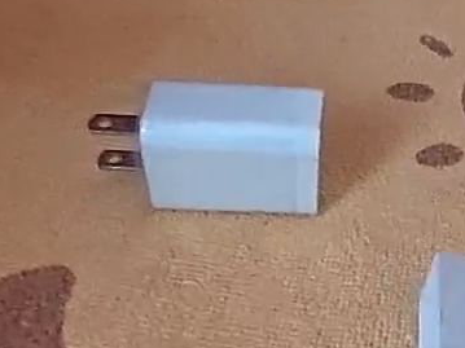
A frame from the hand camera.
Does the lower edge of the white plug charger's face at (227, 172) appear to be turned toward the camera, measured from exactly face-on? no
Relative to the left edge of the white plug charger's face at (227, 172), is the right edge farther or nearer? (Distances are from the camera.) nearer
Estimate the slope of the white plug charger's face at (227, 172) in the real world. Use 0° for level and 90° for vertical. 89 deg
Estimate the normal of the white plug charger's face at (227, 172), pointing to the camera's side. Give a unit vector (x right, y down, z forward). x=-0.12, y=0.72, z=-0.69
